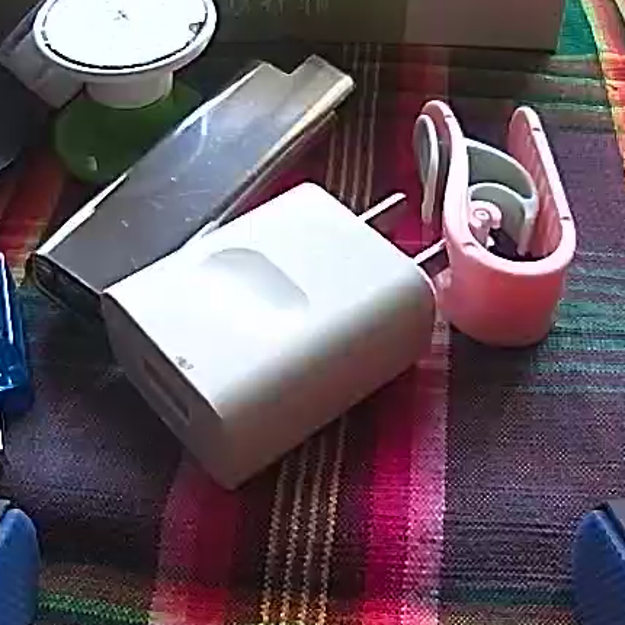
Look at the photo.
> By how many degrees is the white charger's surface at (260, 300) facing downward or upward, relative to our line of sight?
Upward by 41°
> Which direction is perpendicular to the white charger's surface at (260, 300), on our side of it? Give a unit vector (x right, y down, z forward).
[0.03, -0.64, -0.76]
